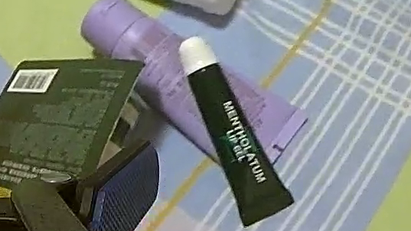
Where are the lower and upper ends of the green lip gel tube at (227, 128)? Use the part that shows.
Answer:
(270, 216) and (187, 38)
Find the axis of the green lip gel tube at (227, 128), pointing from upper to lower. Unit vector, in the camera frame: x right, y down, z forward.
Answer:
[0.41, 0.91, -0.03]
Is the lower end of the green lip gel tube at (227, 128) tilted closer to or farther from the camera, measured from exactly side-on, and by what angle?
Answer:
0 degrees
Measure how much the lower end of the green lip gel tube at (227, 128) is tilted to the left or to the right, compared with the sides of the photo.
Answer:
to the right by 25 degrees
